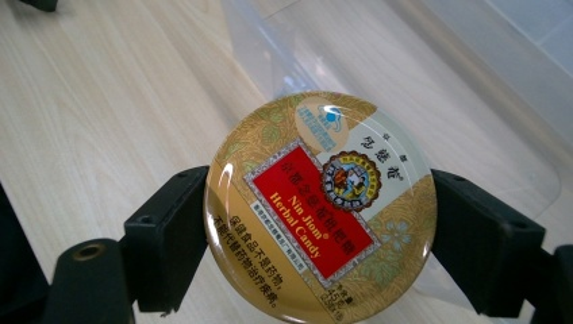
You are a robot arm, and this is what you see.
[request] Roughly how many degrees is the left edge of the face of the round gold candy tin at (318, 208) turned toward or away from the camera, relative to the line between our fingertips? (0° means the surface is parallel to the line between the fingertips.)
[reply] 1 deg away from the camera
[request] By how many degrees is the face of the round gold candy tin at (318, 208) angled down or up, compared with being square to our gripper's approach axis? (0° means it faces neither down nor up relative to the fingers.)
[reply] 25 deg up
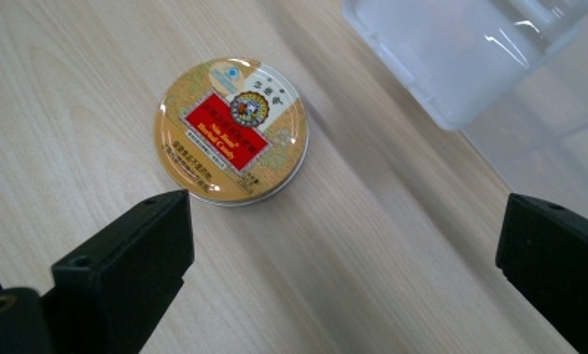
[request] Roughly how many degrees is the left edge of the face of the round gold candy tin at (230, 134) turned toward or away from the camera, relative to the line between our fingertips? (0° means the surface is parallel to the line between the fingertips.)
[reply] 3 deg toward the camera
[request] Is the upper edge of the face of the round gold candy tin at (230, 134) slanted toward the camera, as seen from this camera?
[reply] No
